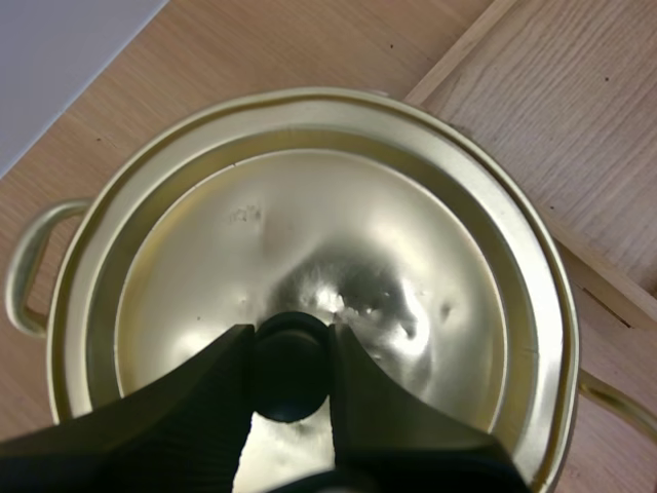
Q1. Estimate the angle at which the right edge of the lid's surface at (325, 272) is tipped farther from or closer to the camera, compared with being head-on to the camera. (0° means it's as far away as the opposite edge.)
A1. 5° closer

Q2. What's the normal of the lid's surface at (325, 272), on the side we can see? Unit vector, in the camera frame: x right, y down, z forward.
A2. [-0.09, -0.02, -1.00]

